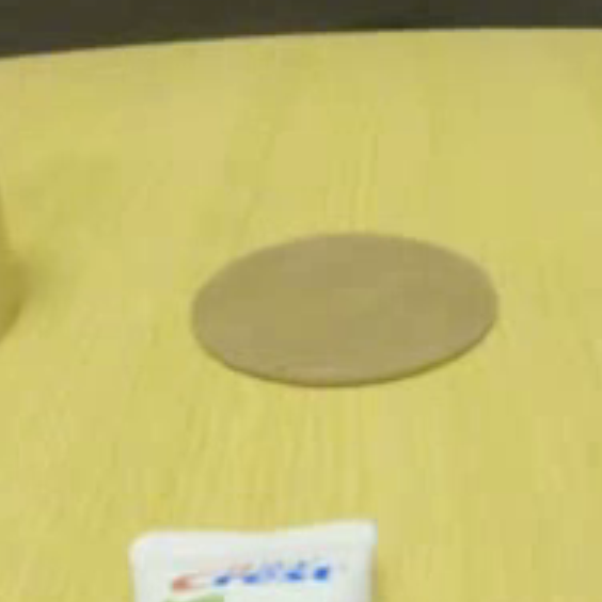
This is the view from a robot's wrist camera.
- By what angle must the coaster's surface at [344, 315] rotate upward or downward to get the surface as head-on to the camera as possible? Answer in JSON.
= {"turn": "down", "degrees": 59}
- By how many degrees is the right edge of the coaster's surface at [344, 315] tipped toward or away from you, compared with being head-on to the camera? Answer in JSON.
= {"direction": "toward", "degrees": 5}
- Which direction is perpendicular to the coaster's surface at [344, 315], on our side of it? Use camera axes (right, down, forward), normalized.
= x=-0.07, y=-0.87, z=-0.49
